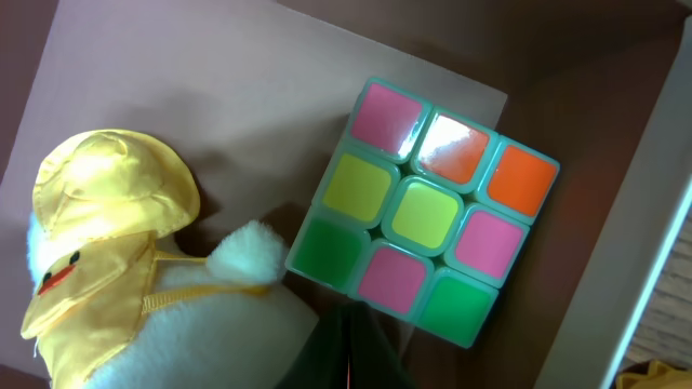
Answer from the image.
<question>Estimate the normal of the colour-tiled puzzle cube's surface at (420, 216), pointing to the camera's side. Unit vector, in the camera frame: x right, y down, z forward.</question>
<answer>x=-0.07, y=0.04, z=-1.00</answer>
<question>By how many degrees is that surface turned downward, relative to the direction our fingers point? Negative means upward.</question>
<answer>-22</answer>
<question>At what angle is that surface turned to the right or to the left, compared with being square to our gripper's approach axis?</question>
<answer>left by 5 degrees</answer>
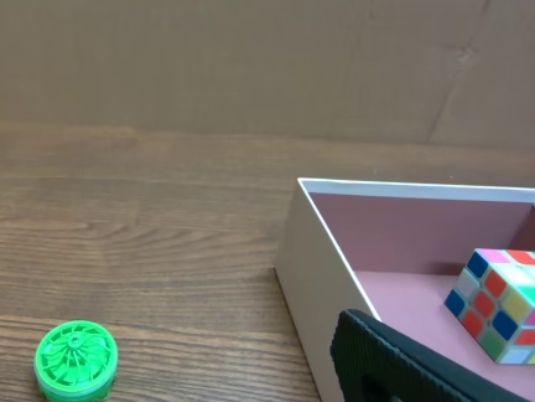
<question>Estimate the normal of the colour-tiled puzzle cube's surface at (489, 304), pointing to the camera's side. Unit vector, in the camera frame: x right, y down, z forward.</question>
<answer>x=-0.95, y=-0.01, z=-0.30</answer>
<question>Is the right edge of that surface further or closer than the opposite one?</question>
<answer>closer</answer>
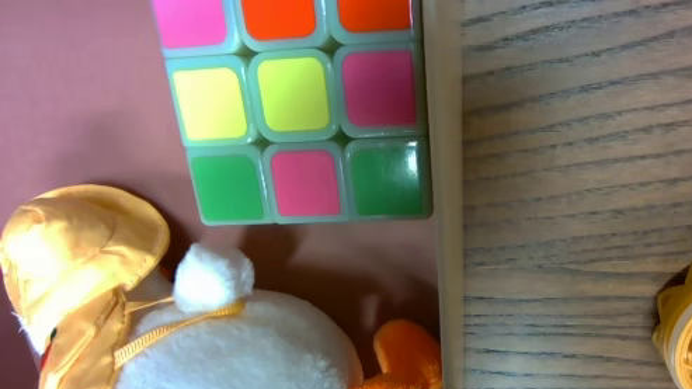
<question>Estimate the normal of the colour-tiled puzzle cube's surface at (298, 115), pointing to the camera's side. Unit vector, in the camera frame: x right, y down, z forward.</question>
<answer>x=-0.26, y=0.24, z=-0.94</answer>
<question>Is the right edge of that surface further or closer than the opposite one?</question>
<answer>closer</answer>
